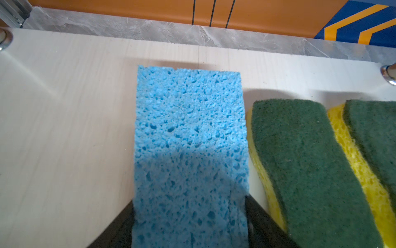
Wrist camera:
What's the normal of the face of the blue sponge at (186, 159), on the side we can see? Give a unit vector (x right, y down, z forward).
[0.19, -0.23, -0.95]
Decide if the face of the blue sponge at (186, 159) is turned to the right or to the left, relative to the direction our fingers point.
to the right
